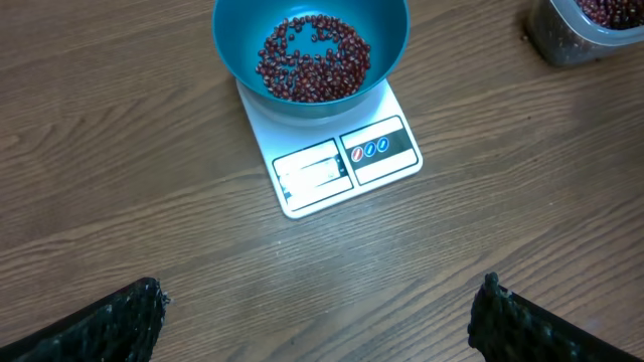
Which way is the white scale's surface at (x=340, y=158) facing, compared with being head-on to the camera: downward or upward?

upward

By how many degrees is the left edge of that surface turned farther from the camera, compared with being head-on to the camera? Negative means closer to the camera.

-7

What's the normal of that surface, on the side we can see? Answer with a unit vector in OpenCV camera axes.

(0.06, -0.15, -0.99)

